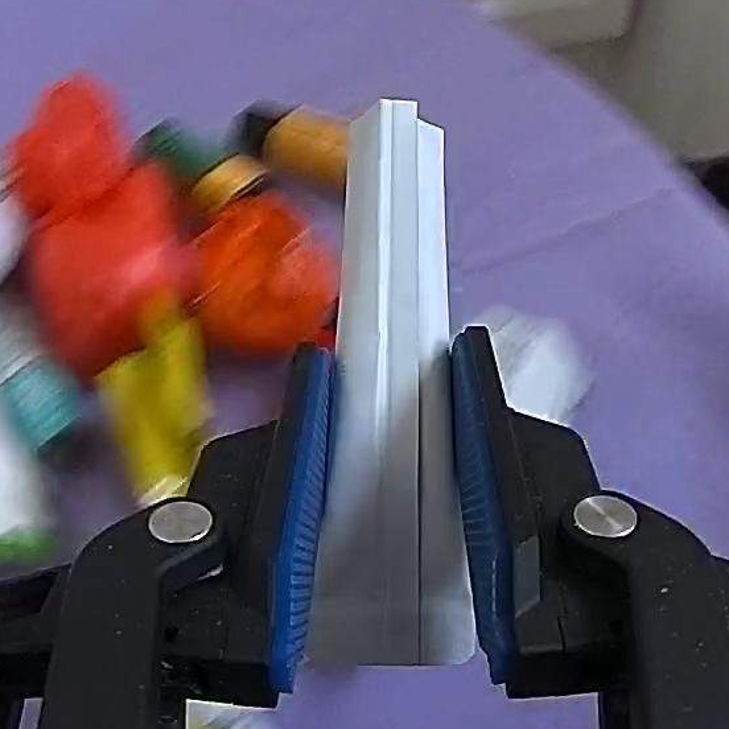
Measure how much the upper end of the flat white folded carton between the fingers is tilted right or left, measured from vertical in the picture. 0 degrees.
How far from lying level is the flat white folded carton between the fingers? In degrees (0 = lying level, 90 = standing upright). 17 degrees.
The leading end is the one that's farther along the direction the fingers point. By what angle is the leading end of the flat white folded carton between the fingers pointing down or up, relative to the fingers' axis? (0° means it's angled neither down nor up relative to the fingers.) Up by 38 degrees.
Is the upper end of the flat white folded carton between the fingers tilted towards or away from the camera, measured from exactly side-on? Away.
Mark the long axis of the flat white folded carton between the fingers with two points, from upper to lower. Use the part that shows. (394, 99) and (393, 670)
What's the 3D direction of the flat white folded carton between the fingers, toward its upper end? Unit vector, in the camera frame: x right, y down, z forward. [0.02, -0.92, 0.39]
